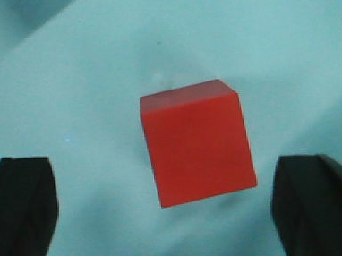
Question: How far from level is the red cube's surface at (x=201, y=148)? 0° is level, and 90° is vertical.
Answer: 2 degrees

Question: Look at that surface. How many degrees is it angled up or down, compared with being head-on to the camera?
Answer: Down by 13 degrees

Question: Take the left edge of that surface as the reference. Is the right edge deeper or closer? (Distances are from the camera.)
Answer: Deeper

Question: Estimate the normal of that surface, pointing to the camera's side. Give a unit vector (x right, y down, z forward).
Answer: x=0.12, y=0.18, z=-0.98

